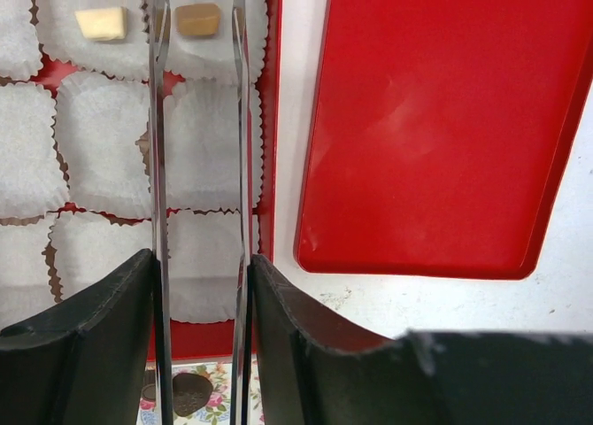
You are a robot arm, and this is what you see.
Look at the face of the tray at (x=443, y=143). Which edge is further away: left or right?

The right edge

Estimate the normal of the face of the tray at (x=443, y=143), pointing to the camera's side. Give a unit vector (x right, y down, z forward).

[0.31, 0.25, -0.92]

